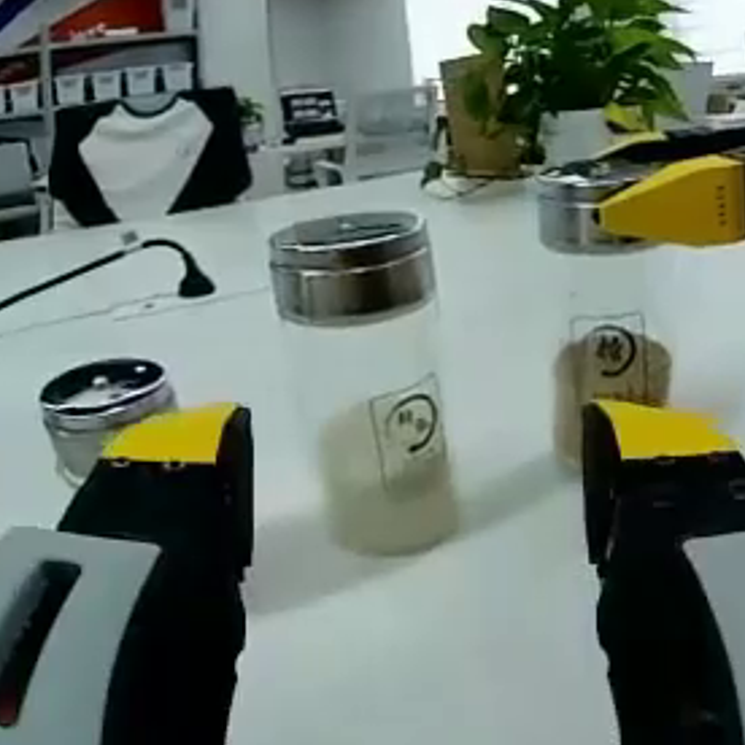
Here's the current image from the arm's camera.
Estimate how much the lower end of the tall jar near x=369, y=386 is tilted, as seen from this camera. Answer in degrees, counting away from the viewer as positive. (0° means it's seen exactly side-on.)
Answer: 27
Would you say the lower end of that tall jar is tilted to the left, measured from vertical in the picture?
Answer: no
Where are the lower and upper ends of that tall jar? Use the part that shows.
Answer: x=401, y=554 and x=342, y=215
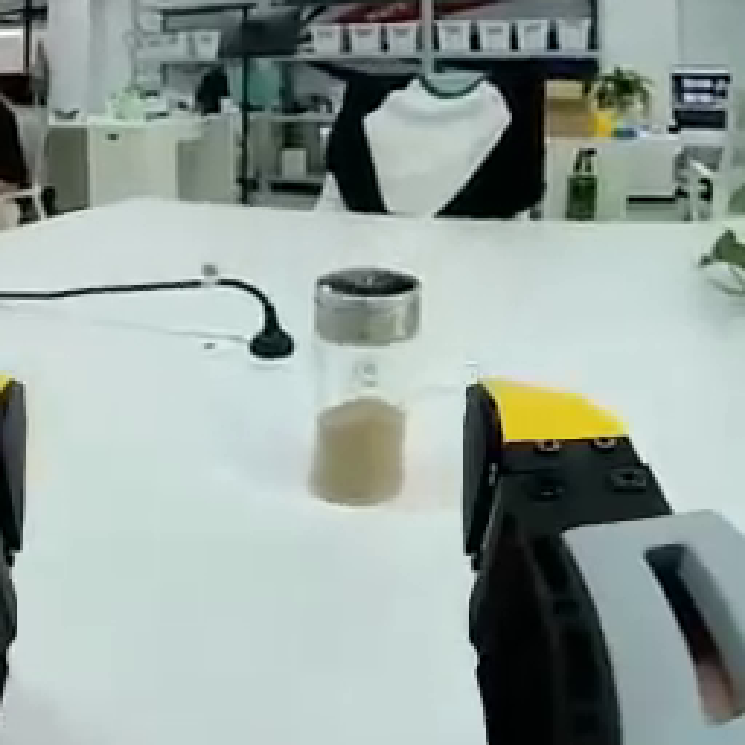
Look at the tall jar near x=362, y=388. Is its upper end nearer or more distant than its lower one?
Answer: nearer
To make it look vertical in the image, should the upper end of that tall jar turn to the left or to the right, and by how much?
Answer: turn it left by 4 deg
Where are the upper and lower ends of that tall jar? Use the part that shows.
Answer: x=368, y=269 and x=352, y=505
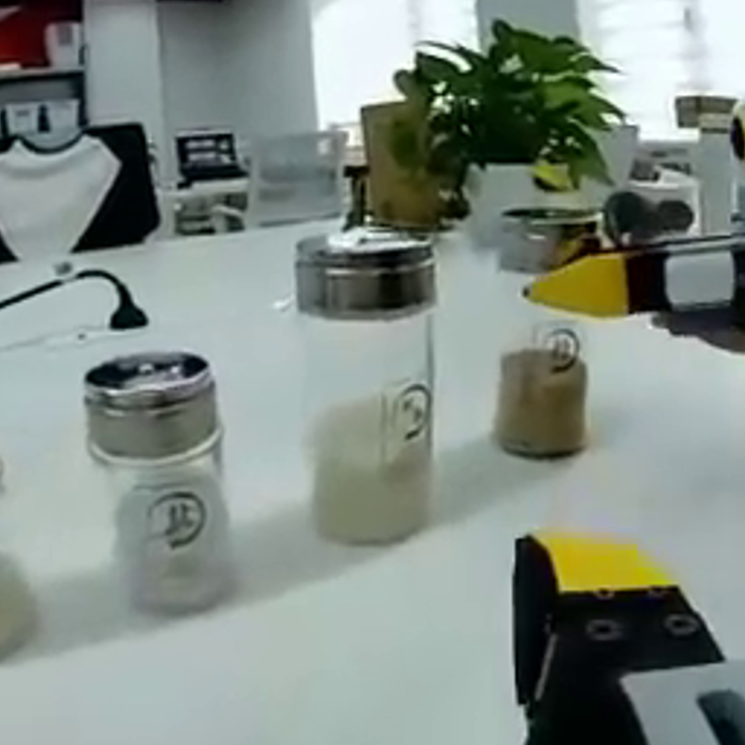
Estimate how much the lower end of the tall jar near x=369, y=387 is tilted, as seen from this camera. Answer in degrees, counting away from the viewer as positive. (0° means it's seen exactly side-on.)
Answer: 21
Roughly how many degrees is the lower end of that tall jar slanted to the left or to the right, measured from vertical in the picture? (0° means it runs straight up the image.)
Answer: left by 1 deg
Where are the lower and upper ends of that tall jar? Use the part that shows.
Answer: x=364, y=542 and x=367, y=230
